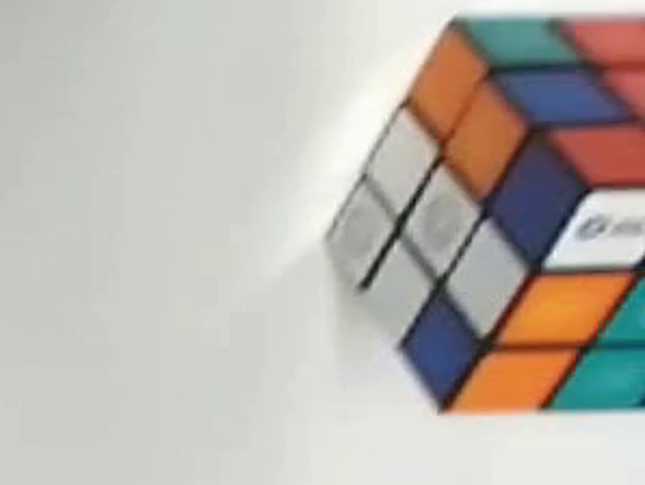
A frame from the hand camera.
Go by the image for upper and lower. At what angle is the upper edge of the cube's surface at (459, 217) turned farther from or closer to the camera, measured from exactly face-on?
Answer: Farther from the camera by 3°.
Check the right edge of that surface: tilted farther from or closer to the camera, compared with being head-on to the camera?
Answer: Closer to the camera.
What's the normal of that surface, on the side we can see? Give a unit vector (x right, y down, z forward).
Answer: x=-0.87, y=-0.02, z=-0.49
